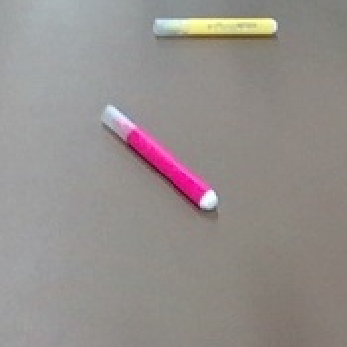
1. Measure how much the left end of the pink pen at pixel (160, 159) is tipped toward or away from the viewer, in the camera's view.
37 degrees away
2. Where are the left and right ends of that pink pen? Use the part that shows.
(103, 110) and (216, 207)
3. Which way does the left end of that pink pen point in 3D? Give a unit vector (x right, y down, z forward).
(-0.62, -0.53, 0.58)
